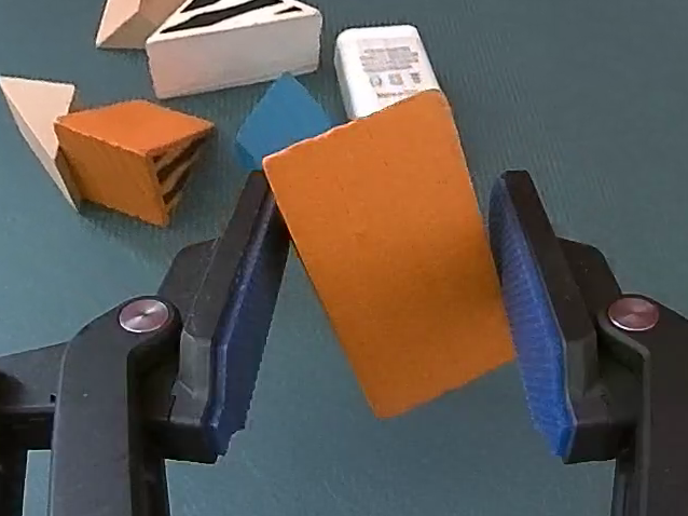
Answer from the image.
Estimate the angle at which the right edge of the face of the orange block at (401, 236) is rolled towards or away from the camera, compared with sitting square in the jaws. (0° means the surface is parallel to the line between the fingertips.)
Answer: away by 14°
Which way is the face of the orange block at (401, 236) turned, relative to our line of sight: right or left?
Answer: right
